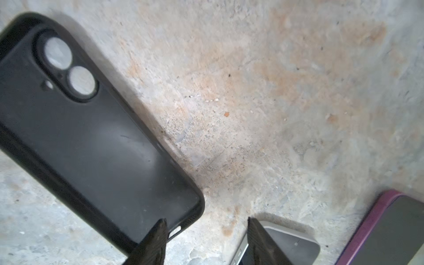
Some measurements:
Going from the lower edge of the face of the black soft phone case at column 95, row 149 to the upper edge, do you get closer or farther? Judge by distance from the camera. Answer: Closer
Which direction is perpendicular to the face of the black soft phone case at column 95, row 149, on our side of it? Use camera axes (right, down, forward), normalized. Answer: x=0.16, y=0.17, z=-0.97
